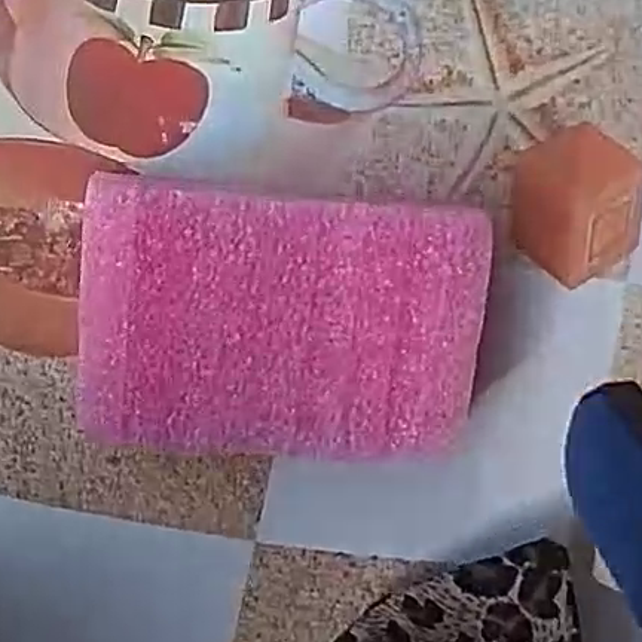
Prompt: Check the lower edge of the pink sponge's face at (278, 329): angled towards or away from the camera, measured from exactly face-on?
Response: Away from the camera

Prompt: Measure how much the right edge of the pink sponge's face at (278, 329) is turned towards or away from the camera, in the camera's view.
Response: Away from the camera by 6 deg

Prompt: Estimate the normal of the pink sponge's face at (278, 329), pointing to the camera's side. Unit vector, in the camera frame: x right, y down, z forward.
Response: (0.14, 0.27, -0.95)

